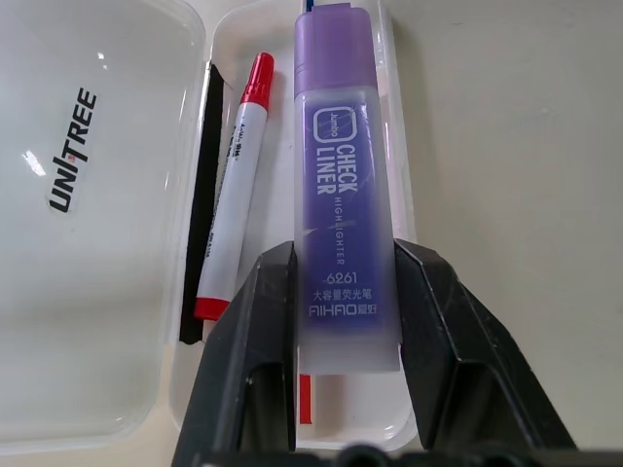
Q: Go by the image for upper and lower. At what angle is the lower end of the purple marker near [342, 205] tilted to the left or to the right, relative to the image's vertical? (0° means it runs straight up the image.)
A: 3° right
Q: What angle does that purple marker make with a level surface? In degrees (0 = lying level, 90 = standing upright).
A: 5°
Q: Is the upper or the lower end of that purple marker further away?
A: upper
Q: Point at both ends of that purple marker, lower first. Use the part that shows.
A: [350, 394] and [332, 4]
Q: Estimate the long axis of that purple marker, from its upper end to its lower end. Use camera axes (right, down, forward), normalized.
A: [0.02, 0.96, -0.28]
